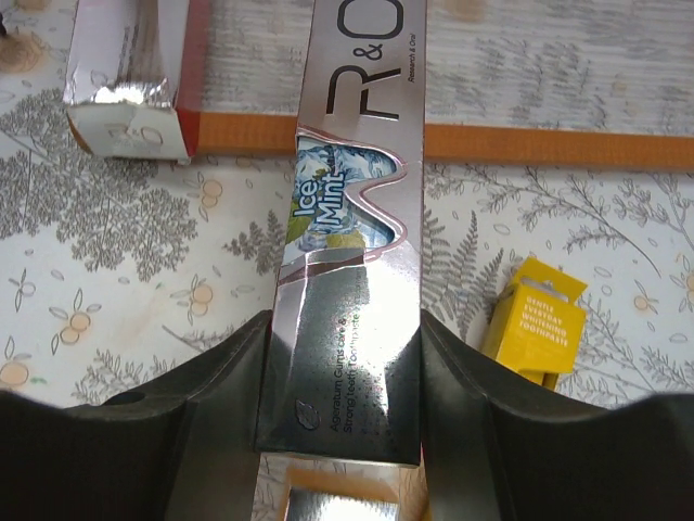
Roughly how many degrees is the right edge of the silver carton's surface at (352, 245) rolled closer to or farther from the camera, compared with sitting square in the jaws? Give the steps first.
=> Normal (right, down, forward): (-0.01, -0.34, -0.94)
Line between the fingertips: (1.00, 0.00, -0.01)
Result: 0 deg
